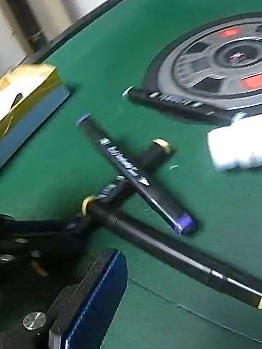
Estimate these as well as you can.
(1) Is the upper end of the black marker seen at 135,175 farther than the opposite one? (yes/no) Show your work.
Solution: Ends: upper 80,117; lower 192,232
Axis, lower to upper (right, down, forward): [-0.50, -0.52, 0.69]
Result: Yes
